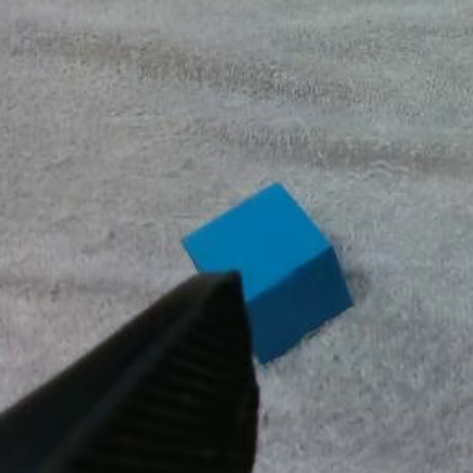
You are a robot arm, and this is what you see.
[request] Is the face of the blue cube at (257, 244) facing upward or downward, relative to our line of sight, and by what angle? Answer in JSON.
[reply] {"direction": "up", "degrees": 36}
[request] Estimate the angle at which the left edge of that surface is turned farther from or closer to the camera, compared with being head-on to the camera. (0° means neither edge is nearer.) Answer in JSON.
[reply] {"direction": "farther", "degrees": 17}
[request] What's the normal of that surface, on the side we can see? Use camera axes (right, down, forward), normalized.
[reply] x=-0.26, y=-0.58, z=-0.77
